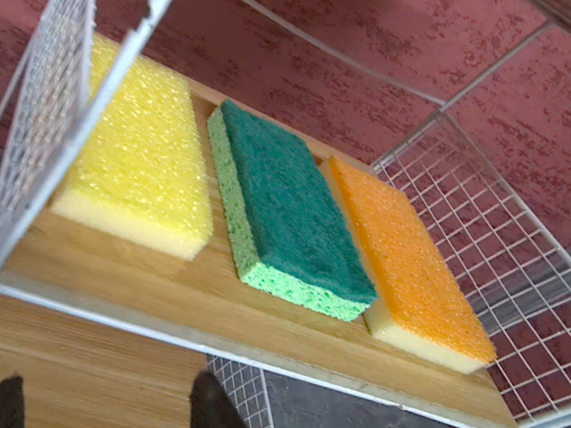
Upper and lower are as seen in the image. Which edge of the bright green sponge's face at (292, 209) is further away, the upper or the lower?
The upper edge.
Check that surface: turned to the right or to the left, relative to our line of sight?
To the right.
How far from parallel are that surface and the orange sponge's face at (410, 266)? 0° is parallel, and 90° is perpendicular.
1 degree.
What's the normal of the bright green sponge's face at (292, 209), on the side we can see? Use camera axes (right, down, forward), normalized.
[0.66, -0.59, -0.47]
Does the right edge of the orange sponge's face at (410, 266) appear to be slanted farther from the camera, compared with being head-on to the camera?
Yes.
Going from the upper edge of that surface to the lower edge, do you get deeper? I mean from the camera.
No.
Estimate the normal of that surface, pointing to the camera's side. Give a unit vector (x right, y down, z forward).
[0.65, -0.59, -0.48]
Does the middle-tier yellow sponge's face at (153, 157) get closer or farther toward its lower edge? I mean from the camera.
Closer.
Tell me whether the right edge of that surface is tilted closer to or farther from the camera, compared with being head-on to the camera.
Farther from the camera.
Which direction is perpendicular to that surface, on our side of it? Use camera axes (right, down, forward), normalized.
[0.64, -0.58, -0.50]
